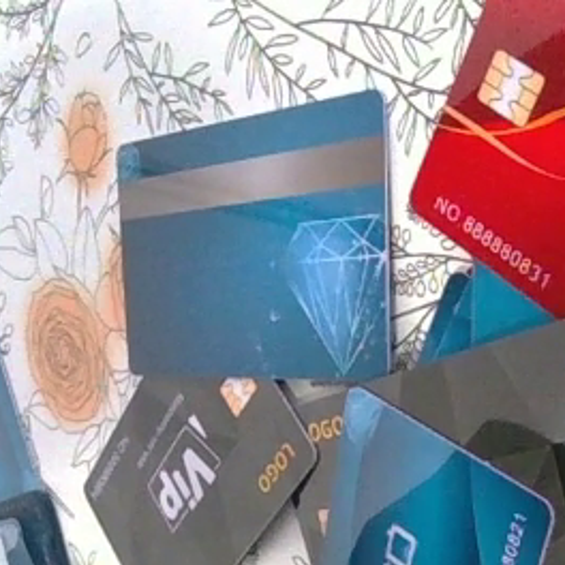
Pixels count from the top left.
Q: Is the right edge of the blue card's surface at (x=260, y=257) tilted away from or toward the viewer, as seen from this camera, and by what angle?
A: Toward the viewer by 50°
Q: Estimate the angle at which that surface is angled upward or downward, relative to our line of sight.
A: Upward by 4°
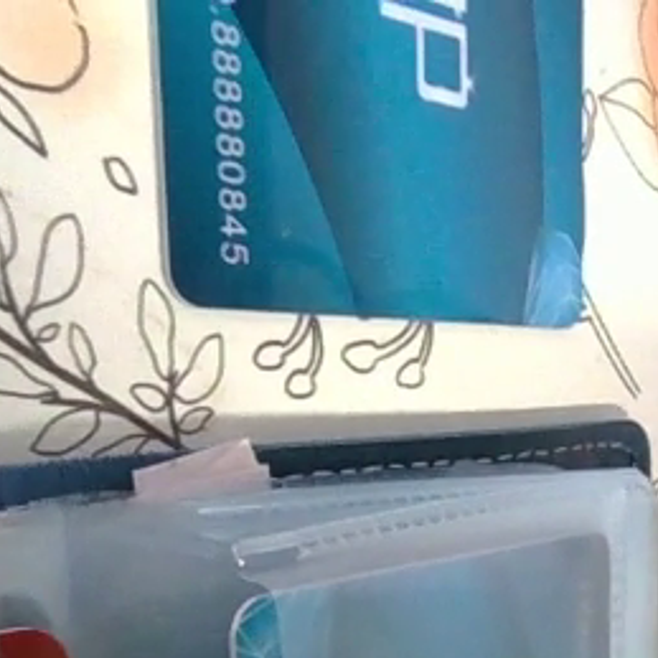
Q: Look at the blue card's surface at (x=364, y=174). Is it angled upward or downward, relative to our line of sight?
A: Upward
